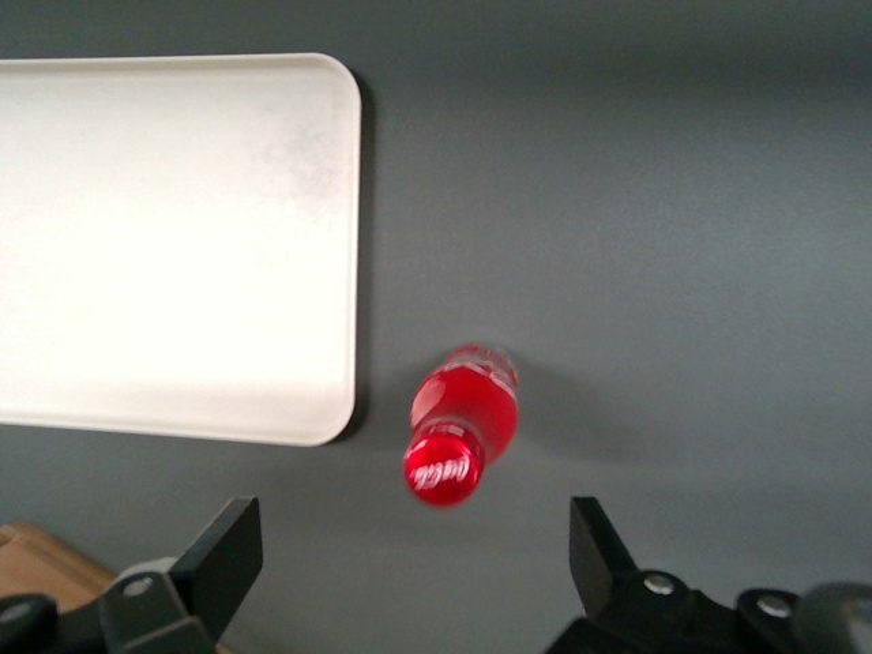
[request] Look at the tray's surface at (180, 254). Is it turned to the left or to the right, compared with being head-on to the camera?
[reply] left
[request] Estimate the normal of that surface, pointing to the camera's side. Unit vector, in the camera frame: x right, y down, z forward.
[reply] x=-0.11, y=0.07, z=-0.99
